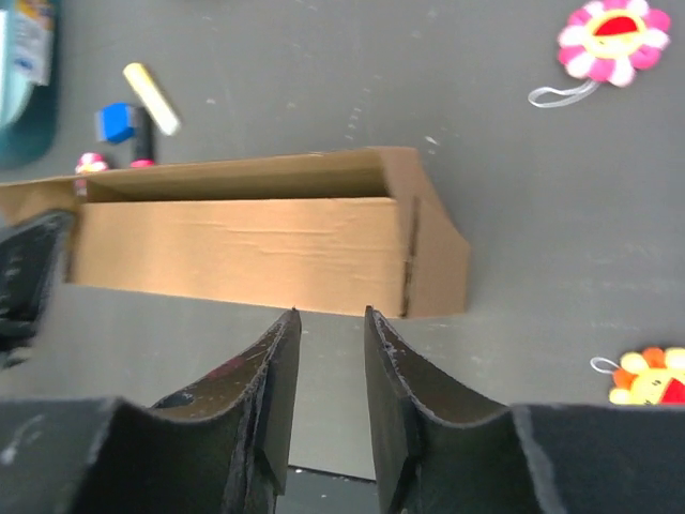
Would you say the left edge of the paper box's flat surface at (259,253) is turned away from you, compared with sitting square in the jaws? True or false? True
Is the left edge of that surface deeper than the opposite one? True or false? True
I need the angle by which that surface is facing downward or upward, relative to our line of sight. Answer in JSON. {"direction": "up", "degrees": 5}
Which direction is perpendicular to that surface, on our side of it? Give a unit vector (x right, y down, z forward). (-0.41, -0.07, -0.91)
